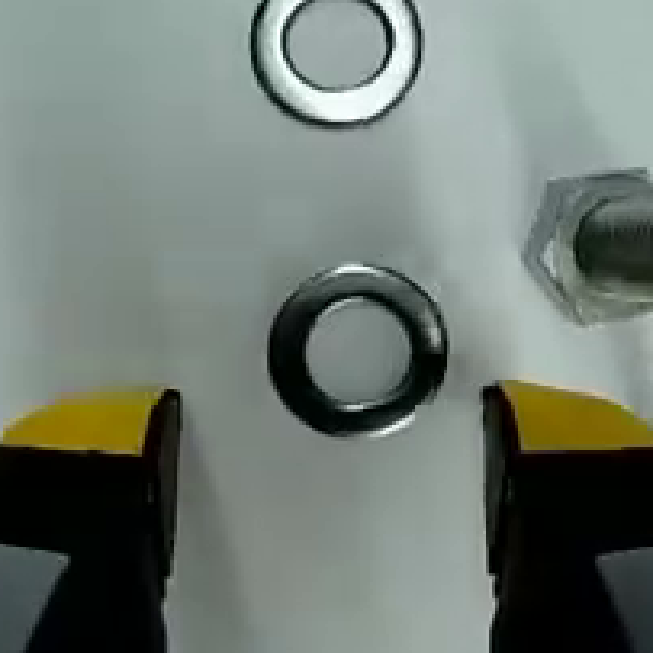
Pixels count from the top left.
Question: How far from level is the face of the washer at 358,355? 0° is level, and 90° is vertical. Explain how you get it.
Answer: Normal (right, down, forward): (-0.01, 0.13, -0.99)
Up: (0.00, 0.13, -0.99)
Result: 0 degrees

